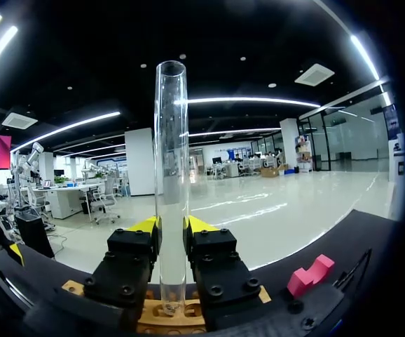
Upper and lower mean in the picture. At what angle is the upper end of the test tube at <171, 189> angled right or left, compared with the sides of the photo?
0°

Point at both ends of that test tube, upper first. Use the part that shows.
<172, 61> and <173, 314>

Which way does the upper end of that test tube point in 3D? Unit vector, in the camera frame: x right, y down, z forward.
x=-0.01, y=-1.00, z=0.02

